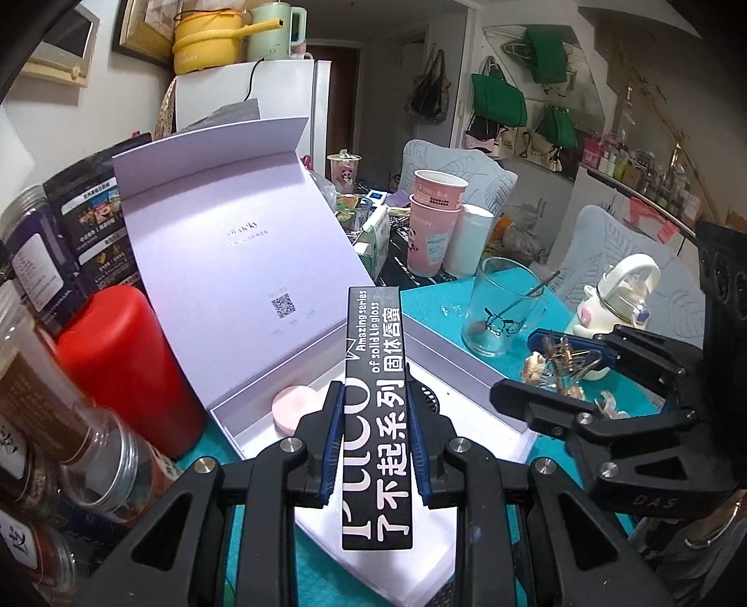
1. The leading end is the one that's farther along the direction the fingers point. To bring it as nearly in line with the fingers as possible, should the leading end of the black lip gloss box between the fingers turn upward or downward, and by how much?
turn it down by 38 degrees
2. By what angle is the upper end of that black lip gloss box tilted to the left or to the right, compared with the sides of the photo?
0 degrees
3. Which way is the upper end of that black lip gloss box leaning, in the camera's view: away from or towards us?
away
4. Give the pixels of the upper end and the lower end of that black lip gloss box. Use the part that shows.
(374, 286) and (375, 550)
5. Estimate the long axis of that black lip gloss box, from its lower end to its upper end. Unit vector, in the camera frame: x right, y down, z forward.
[0.00, -0.78, 0.63]
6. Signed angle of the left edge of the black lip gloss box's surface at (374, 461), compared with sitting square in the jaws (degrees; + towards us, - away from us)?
-2
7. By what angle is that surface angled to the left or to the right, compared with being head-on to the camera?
left by 1 degree
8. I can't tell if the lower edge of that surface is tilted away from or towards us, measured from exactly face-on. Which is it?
towards
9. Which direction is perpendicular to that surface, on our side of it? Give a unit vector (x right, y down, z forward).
[-0.01, -0.64, -0.77]
